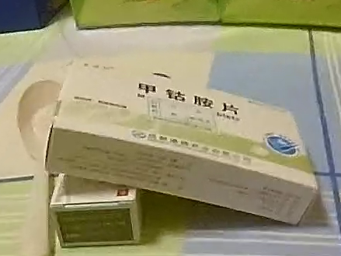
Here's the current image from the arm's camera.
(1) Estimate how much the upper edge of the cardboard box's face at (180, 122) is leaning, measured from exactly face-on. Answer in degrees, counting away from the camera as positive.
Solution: 59
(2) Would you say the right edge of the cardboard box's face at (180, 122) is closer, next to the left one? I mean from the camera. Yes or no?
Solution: no
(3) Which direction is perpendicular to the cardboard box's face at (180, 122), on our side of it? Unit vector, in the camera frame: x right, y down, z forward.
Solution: (0.26, -0.82, -0.51)
